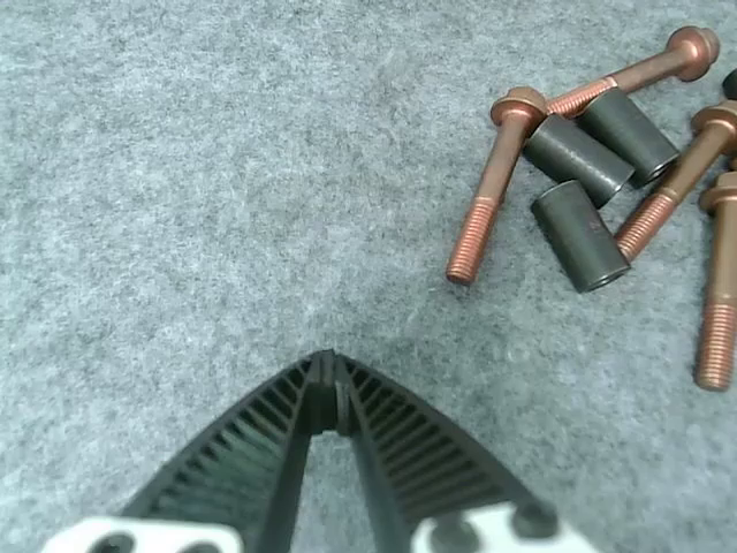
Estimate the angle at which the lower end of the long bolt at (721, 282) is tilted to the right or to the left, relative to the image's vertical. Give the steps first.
Ends: lower (716, 391); upper (726, 172)
Result: Left by 3 degrees
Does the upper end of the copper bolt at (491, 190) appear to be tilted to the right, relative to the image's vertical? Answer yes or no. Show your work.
Ends: upper (529, 88); lower (456, 283)
Result: Yes
